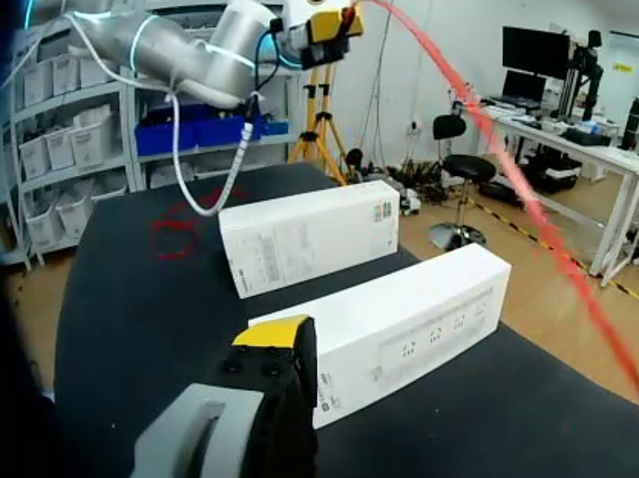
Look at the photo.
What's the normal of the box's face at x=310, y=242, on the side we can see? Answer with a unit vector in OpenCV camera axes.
x=0.34, y=0.47, z=-0.82

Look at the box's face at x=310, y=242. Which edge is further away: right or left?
The right edge

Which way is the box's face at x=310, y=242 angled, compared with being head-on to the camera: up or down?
Down

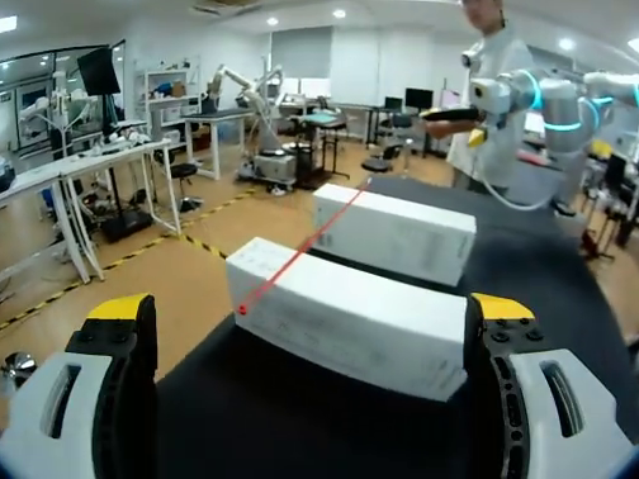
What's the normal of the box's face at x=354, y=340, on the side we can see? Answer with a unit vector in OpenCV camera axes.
x=-0.44, y=0.44, z=-0.79

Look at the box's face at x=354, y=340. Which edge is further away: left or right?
The left edge

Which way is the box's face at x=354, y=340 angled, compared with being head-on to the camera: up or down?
Down

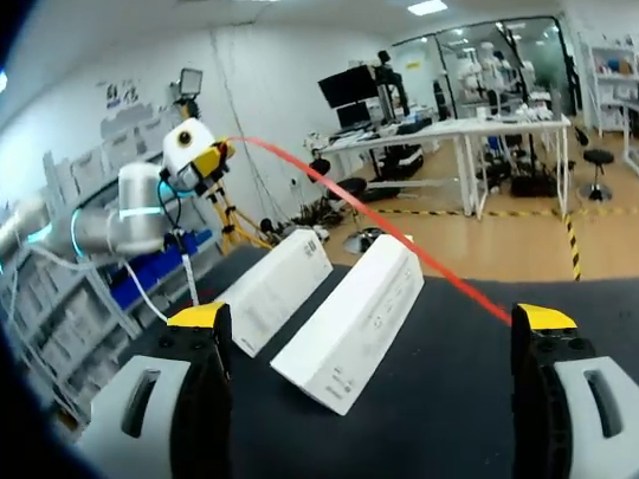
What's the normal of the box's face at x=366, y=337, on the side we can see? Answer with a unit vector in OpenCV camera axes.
x=0.67, y=0.06, z=-0.74

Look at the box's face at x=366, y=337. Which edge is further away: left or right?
The right edge

